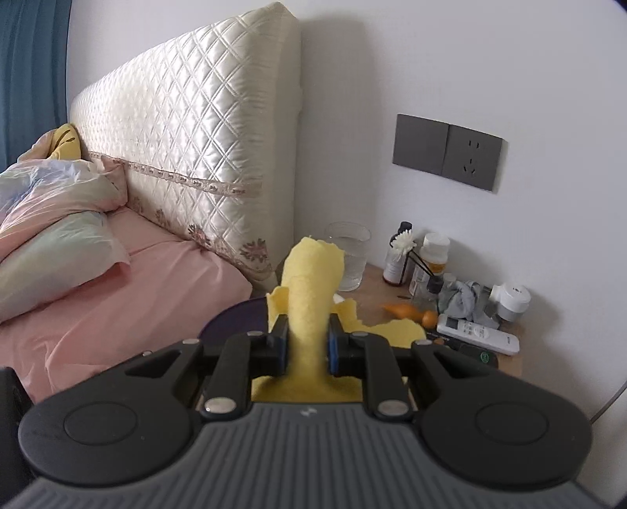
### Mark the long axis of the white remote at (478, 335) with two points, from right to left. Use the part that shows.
(520, 349) and (437, 321)

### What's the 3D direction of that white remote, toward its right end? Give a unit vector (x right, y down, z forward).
[0.89, 0.30, -0.36]

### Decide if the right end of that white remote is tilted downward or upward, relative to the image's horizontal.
down

